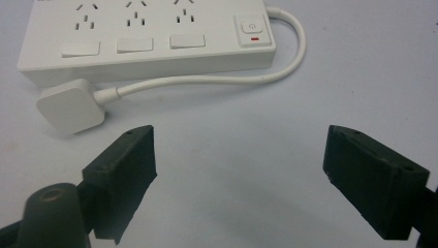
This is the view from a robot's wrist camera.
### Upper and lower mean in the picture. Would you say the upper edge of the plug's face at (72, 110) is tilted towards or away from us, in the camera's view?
Towards

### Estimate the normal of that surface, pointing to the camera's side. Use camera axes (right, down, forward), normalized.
[0.32, 0.59, -0.74]

